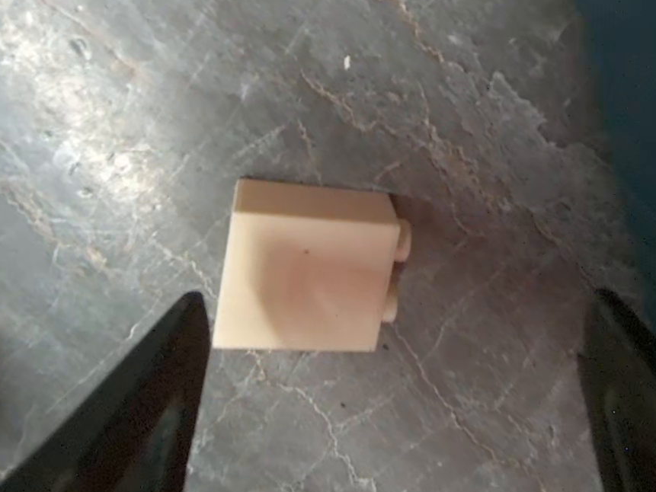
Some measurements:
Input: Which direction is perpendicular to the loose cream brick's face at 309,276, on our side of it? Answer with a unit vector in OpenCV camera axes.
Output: [0.08, 0.53, -0.84]
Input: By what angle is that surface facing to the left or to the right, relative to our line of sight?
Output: 4 degrees to the right.
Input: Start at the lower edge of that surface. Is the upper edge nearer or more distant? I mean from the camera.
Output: Nearer.
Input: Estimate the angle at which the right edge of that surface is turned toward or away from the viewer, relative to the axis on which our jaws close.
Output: 10 degrees away from the viewer.
